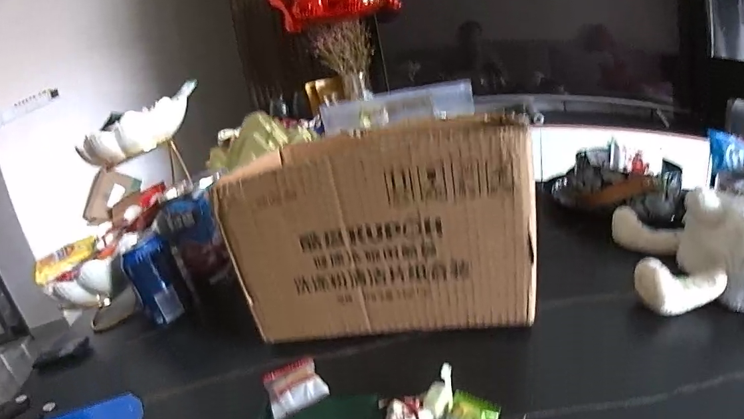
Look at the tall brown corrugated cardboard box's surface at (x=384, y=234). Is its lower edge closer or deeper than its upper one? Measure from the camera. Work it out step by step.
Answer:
Normal (right, down, forward): (-0.20, 0.34, -0.92)
Result: Deeper.
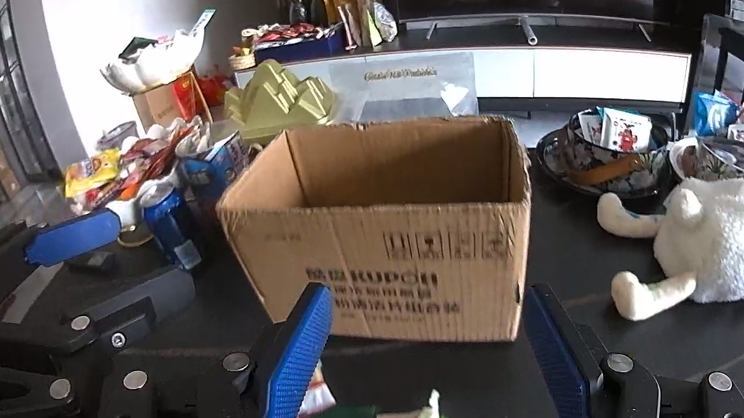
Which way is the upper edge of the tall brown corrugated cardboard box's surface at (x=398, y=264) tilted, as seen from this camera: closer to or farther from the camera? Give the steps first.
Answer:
Normal (right, down, forward): (-0.23, 0.60, -0.77)
Result: Closer.
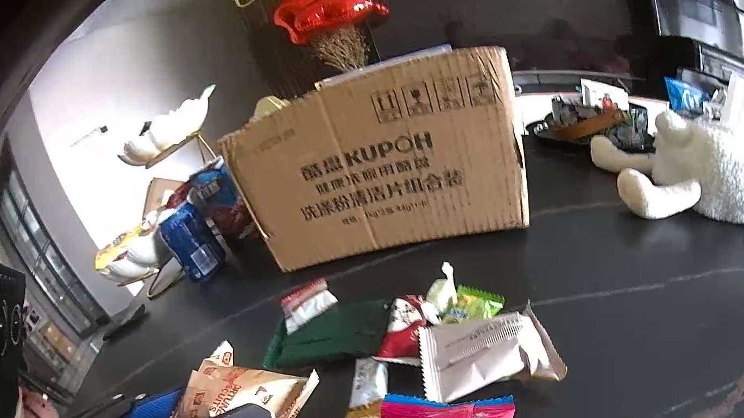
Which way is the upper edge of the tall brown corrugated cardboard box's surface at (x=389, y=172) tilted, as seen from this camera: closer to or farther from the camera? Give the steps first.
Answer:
Normal (right, down, forward): (-0.19, 0.44, -0.88)
Result: Closer.
